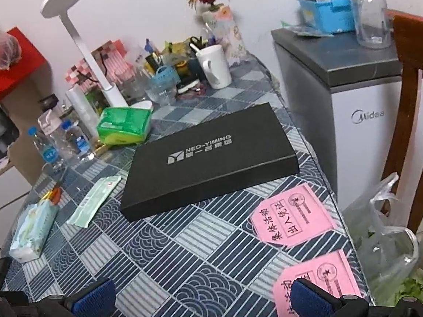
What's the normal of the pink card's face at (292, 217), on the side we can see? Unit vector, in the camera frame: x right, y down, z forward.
(-0.34, -0.75, -0.56)

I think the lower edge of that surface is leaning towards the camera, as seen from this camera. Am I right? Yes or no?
yes

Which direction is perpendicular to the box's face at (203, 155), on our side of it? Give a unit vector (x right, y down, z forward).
(-0.34, -0.75, -0.57)

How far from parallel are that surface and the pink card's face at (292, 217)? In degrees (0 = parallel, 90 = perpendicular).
1 degree

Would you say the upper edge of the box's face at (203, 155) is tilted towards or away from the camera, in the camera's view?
away

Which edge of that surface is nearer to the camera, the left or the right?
right

